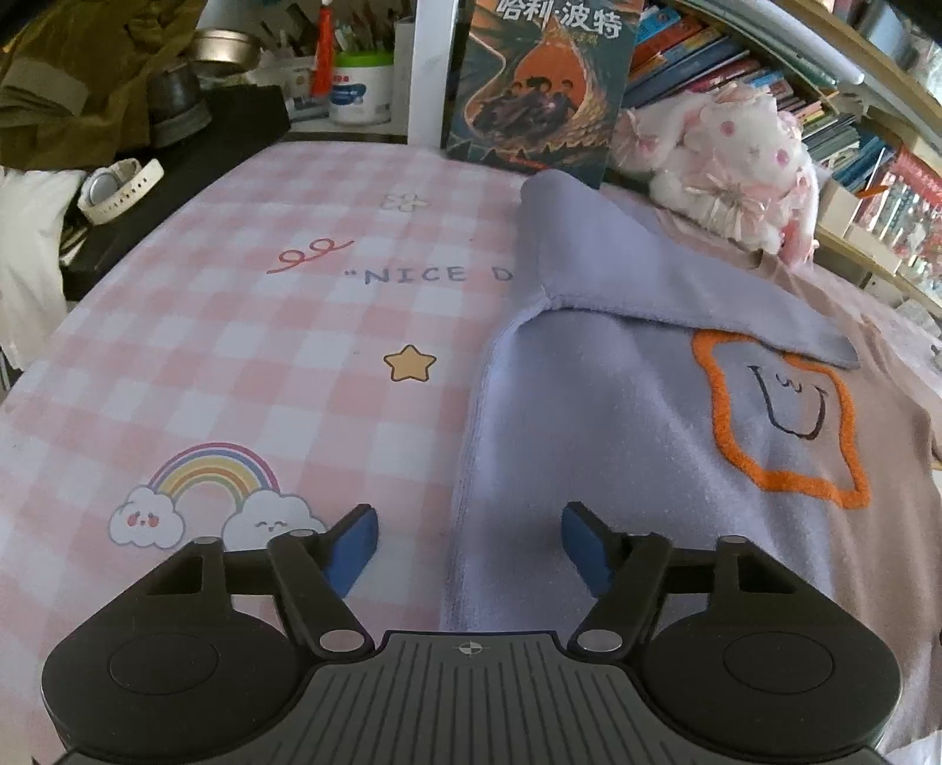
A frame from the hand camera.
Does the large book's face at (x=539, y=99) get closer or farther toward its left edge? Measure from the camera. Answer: farther
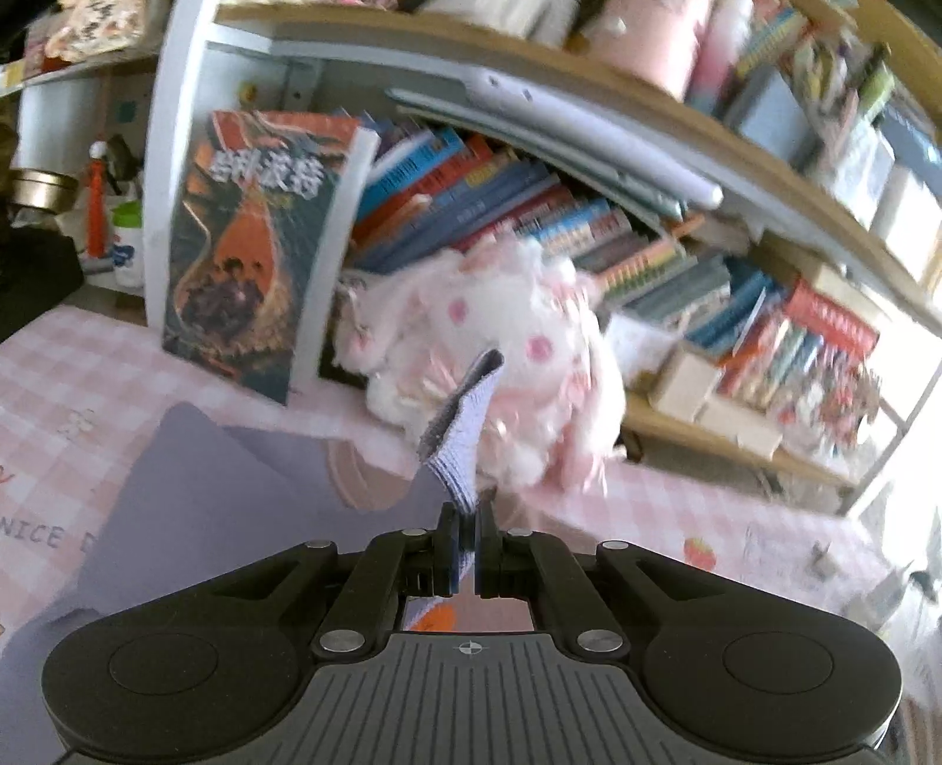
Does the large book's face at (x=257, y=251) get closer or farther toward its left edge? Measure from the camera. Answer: farther
